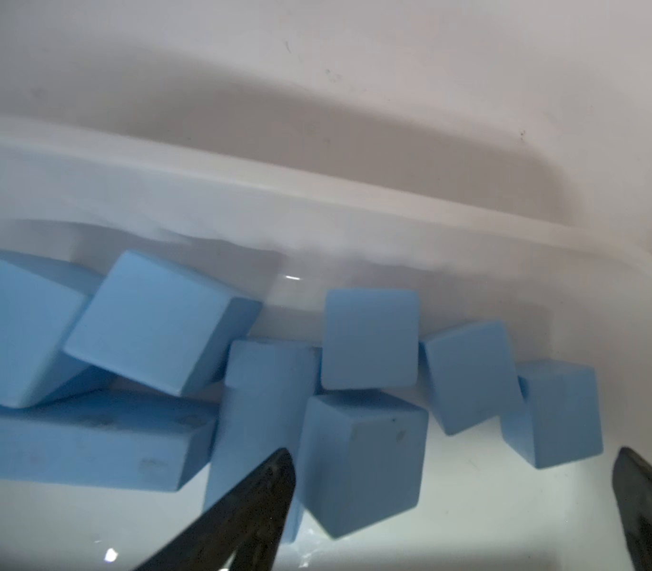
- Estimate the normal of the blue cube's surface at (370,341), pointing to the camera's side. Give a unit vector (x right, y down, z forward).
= x=-0.13, y=-0.07, z=-0.99
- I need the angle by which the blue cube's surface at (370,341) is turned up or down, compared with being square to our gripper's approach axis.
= 31 deg up
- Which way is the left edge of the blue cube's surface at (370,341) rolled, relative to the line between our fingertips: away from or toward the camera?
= toward
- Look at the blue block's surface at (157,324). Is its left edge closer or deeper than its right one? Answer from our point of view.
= deeper
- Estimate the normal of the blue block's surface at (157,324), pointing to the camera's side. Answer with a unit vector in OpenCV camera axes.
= x=-0.13, y=-0.10, z=-0.99
